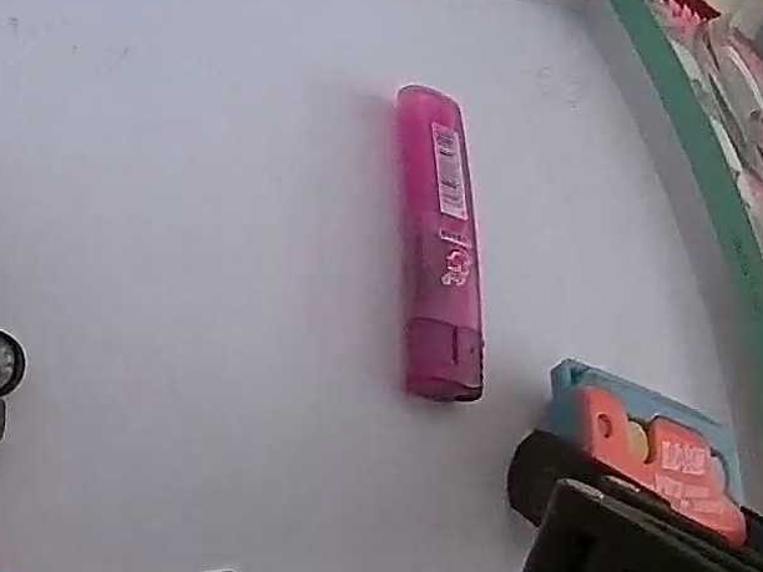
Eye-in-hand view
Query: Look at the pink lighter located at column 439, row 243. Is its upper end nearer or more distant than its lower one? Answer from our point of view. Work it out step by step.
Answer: Ends: upper column 424, row 84; lower column 440, row 403
Axis, lower to upper (right, down, forward): [0.02, -0.91, 0.42]
Result: More distant.
